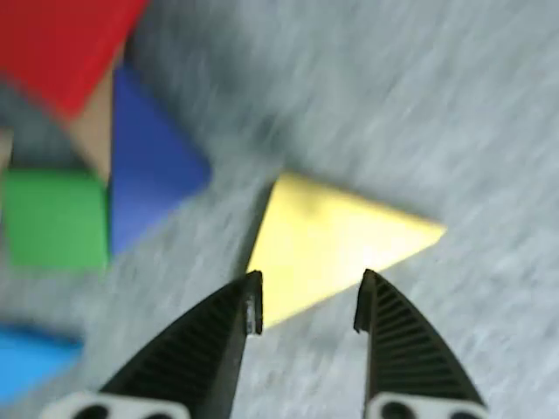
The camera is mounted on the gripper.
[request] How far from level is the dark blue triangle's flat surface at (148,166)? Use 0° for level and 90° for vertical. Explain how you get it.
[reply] Normal (right, down, forward): x=0.07, y=0.27, z=-0.96
Up: x=0.03, y=0.25, z=-0.97
Result: 2°.
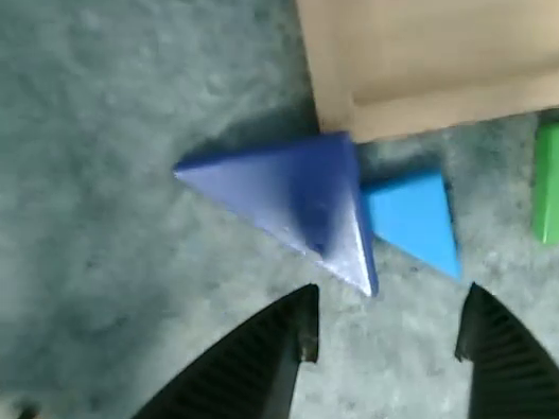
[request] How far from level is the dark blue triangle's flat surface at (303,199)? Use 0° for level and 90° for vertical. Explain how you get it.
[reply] Normal (right, down, forward): x=-0.16, y=0.42, z=-0.90
Up: x=-0.01, y=0.32, z=-0.95
Result: 10°.
